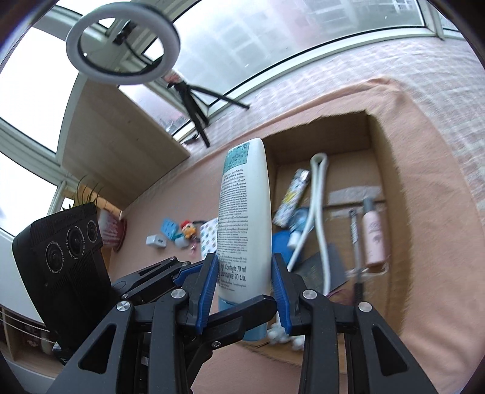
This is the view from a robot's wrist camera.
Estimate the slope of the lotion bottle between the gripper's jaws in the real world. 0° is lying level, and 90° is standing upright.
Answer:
14 degrees.
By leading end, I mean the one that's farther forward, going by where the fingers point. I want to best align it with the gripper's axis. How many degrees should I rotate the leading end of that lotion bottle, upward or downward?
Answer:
Turn it 64 degrees downward.
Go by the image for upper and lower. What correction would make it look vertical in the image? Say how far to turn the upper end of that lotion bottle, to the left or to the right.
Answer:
Turn it 1 degree to the left.
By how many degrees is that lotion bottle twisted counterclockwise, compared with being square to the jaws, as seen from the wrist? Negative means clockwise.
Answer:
-1
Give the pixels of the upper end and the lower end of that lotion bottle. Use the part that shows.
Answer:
(245,137) and (242,312)
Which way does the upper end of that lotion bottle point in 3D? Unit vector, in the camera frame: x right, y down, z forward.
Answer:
x=0.02, y=-0.97, z=0.25
